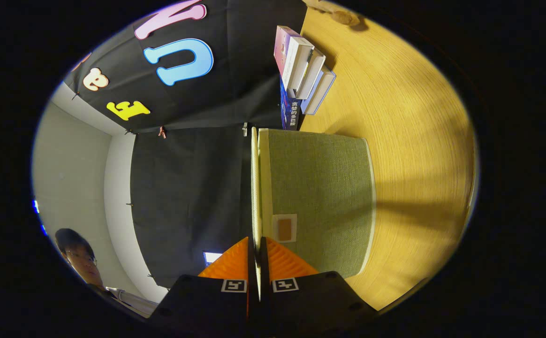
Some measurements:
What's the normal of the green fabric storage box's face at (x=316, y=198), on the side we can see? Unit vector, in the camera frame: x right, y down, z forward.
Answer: (0.18, -0.17, -0.97)
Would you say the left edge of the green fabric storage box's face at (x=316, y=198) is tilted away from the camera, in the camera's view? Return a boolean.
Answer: false
